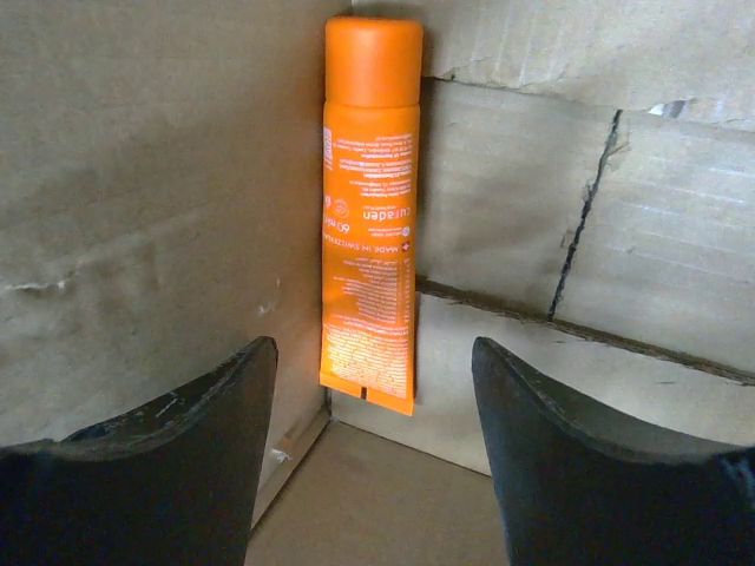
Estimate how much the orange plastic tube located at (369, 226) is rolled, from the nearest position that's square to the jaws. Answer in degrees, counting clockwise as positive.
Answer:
3
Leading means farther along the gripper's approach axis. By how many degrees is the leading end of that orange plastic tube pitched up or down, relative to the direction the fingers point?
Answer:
71° up.
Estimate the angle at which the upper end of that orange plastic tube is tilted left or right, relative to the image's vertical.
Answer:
1° right.
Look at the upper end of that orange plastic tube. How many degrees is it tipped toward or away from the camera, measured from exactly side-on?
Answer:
28° toward.
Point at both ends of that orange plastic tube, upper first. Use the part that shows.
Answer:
(374, 17) and (365, 414)
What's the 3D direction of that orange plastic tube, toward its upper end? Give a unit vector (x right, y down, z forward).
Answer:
[0.03, -0.86, -0.50]
